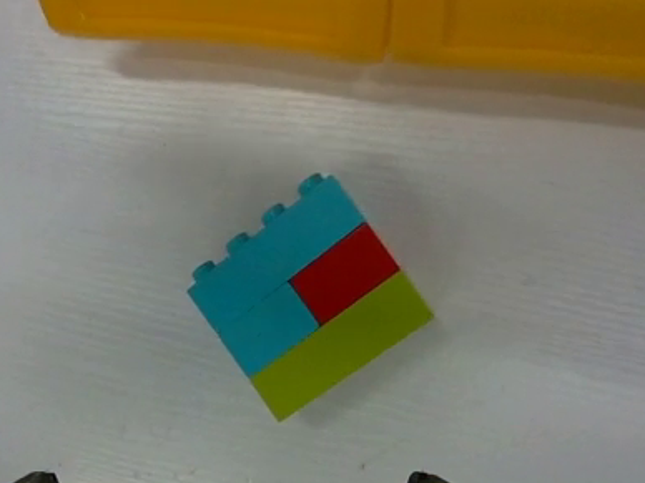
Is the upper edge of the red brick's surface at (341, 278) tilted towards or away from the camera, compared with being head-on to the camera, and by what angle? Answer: 1 deg away from the camera
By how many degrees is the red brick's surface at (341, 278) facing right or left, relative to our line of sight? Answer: 6 deg left
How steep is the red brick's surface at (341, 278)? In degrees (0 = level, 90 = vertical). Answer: 0 deg
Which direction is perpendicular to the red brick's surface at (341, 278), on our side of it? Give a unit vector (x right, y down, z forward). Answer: (-0.14, -0.07, -0.99)
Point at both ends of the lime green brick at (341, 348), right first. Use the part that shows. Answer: (420, 296) and (264, 399)
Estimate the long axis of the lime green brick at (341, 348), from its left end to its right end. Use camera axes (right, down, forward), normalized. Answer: (0.81, -0.58, -0.08)
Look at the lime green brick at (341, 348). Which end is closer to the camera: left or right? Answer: The right end
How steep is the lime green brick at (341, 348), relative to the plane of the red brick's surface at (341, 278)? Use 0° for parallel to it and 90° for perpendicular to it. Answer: 0 deg
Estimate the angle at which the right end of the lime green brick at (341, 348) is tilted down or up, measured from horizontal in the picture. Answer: 34 deg up
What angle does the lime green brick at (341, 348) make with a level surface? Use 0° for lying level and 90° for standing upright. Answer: 0 deg
